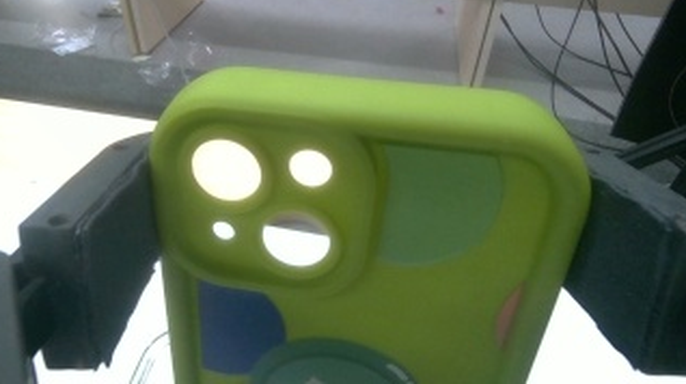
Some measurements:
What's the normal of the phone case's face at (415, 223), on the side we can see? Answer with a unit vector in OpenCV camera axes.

(-0.02, 0.42, -0.91)

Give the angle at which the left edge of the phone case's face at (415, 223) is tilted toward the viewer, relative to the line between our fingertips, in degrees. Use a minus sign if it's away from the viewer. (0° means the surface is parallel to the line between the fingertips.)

-6

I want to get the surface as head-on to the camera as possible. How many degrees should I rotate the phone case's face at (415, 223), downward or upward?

turn it 29° up

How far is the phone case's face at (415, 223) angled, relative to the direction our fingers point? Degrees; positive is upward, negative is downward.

1

